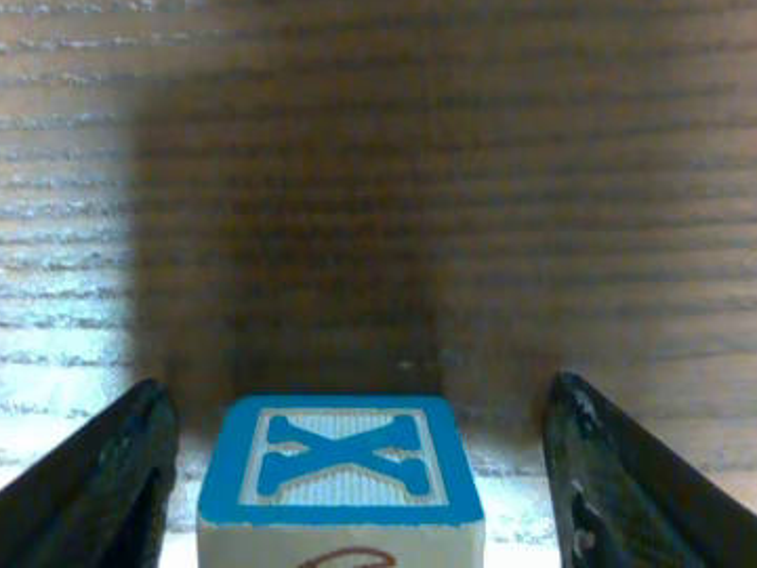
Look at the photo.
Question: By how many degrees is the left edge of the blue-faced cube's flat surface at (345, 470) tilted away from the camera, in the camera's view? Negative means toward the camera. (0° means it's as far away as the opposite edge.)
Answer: -1

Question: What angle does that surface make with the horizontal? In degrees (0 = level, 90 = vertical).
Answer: 86 degrees.

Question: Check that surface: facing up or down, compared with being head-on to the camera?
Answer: Up.

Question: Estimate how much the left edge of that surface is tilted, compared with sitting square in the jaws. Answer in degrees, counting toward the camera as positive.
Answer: 0

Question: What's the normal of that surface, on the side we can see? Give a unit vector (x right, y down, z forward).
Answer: (0.02, -0.94, -0.33)

